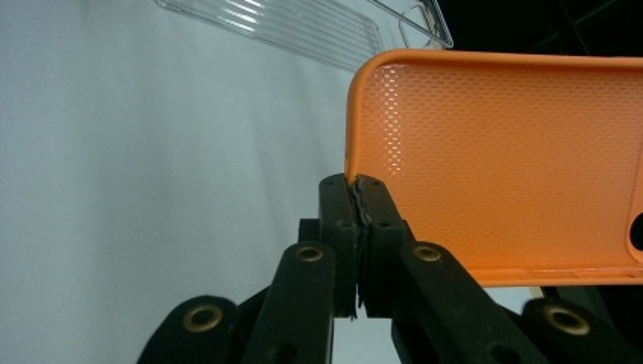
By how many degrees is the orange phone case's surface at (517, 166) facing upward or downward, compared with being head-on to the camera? 13° down.
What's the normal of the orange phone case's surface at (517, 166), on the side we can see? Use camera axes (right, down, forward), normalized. (0.05, 0.23, -0.97)
